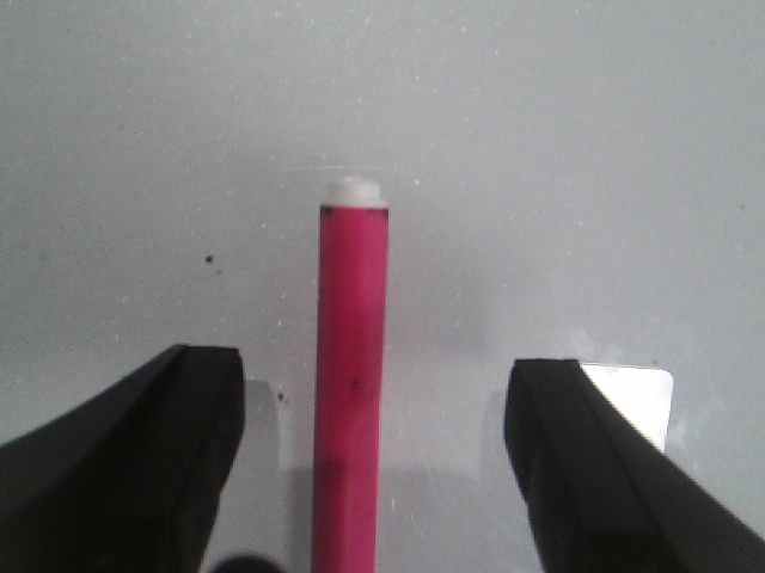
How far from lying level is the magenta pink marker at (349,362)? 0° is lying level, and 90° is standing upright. 0 degrees
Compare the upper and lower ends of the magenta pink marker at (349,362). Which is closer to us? Upper
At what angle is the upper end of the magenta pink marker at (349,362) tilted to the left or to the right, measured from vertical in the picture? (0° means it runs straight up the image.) 2 degrees right
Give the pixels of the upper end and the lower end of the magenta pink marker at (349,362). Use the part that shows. (355,177) and (341,572)
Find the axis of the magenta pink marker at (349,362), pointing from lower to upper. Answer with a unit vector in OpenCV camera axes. x=0.04, y=-0.99, z=-0.15
